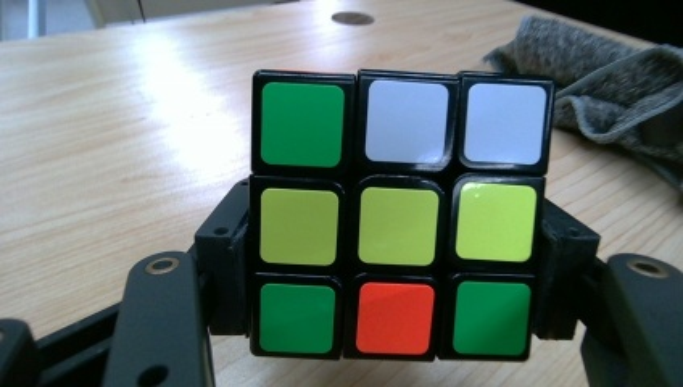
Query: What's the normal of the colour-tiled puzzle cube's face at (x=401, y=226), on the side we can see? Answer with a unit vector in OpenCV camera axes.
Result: [-0.04, 0.10, -0.99]
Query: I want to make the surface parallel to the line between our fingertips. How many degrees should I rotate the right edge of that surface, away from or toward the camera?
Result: Turn it 3 degrees away from the camera
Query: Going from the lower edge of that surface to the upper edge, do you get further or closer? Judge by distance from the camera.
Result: Closer
